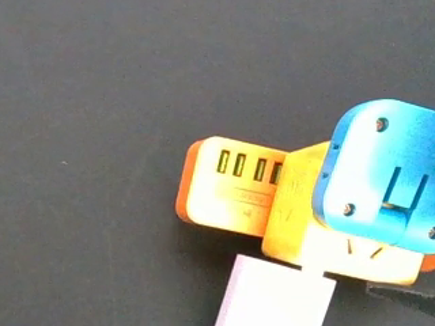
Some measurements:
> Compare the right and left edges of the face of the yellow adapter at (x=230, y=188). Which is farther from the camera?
right
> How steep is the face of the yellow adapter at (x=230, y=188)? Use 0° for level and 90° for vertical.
33 degrees
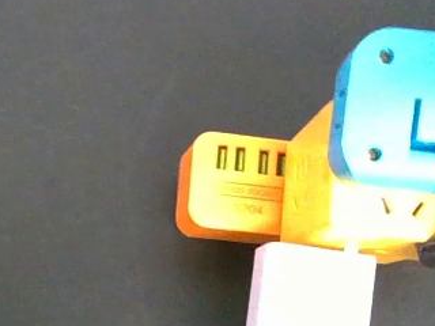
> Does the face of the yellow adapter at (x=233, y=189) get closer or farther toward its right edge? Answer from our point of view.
farther
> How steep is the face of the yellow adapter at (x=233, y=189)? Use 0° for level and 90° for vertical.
15 degrees
